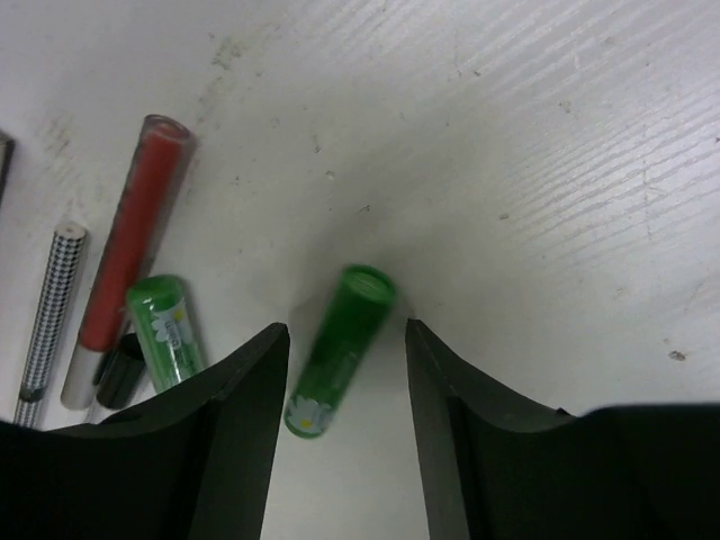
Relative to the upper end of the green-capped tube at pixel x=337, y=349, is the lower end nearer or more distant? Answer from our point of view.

more distant

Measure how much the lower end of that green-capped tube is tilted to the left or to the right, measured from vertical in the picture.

to the left by 25°

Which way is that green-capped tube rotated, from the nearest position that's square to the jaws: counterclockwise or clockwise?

clockwise

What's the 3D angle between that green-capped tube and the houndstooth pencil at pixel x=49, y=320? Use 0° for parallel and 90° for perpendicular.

11°

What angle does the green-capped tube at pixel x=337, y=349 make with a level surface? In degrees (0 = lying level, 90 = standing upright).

9°

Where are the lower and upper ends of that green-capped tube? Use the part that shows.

x=298, y=435 and x=375, y=268

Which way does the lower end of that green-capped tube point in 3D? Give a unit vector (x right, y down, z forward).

[-0.39, 0.86, 0.33]

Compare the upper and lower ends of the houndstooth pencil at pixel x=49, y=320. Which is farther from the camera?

the lower end

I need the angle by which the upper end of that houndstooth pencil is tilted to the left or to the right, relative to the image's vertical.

to the right by 14°

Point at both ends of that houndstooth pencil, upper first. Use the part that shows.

x=74, y=222 and x=22, y=426

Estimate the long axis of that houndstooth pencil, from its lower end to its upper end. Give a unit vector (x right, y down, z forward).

[0.49, -0.75, -0.44]

